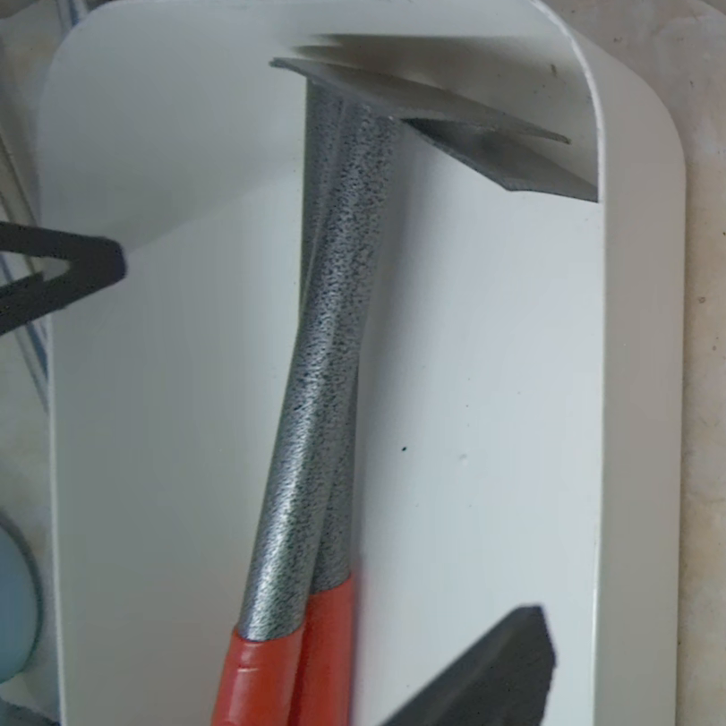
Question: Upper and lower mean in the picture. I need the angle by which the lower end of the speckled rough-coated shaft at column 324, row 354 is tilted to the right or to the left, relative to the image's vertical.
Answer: 11° left.

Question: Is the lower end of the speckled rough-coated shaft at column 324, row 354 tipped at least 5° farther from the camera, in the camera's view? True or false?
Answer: True.

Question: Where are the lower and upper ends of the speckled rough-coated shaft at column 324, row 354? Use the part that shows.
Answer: column 271, row 639 and column 372, row 108

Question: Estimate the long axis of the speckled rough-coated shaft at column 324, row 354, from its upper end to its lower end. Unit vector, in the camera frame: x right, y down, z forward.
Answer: [-0.12, 0.94, 0.33]

